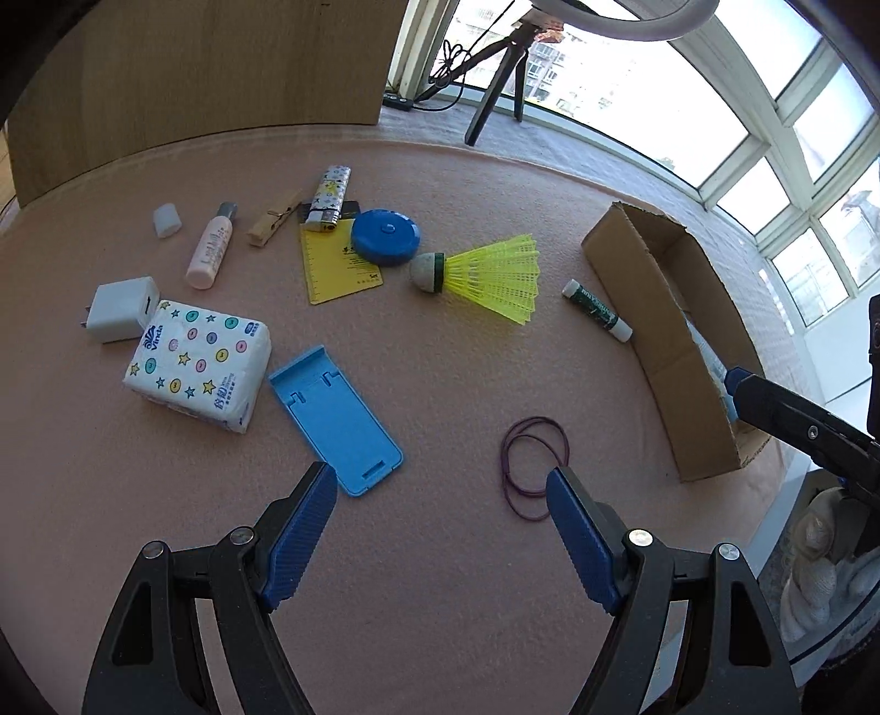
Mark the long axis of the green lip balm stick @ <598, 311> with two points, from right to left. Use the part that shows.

<630, 339> and <566, 284>

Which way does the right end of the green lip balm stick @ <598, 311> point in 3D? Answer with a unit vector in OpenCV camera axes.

x=0.82, y=0.58, z=-0.01

